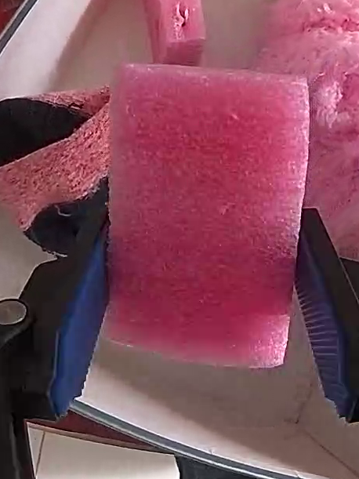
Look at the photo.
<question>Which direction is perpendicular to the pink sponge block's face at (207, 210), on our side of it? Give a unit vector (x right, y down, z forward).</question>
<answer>[-0.15, 0.36, -0.92]</answer>
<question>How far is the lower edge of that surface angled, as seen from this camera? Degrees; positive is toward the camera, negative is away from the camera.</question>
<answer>-18</answer>
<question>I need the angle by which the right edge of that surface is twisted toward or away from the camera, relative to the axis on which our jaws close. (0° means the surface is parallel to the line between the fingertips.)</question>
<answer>6 deg toward</answer>
